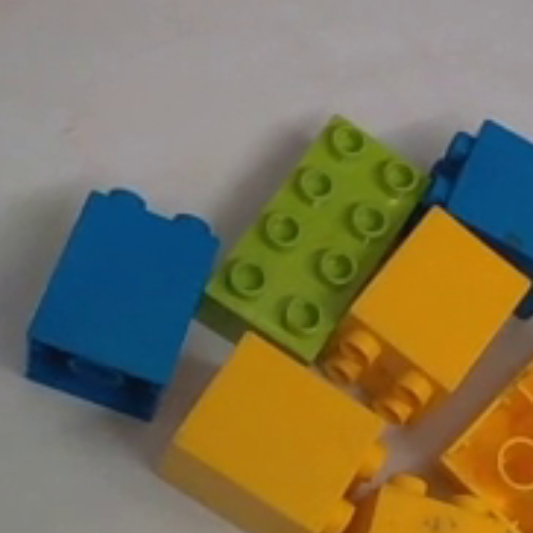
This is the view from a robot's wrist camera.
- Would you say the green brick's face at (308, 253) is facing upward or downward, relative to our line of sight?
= Up
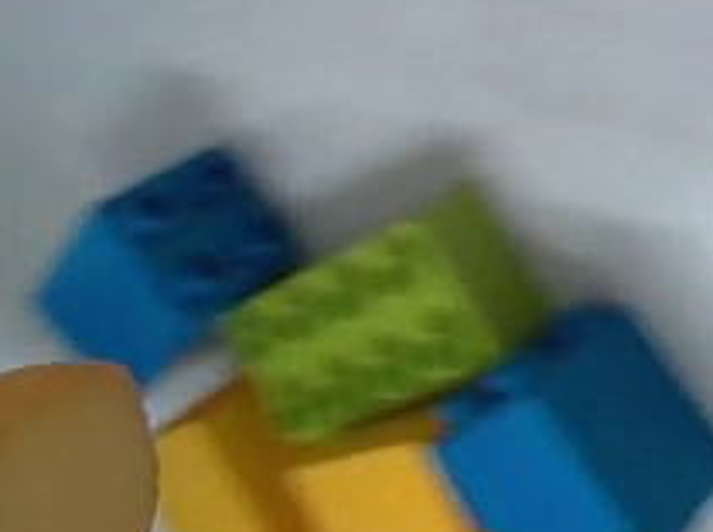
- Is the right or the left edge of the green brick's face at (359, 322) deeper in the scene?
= Left
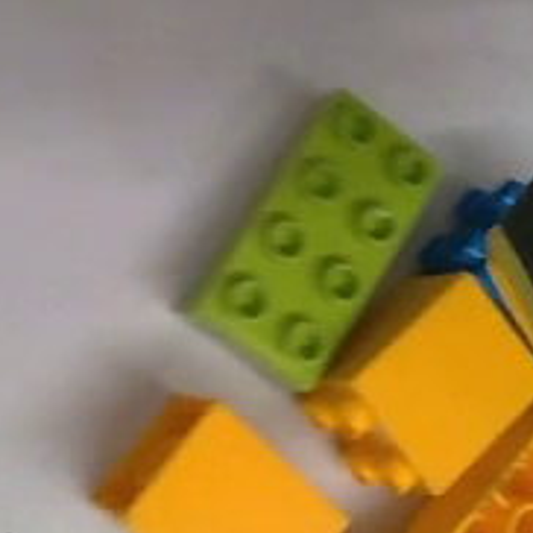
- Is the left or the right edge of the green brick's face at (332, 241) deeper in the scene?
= Right
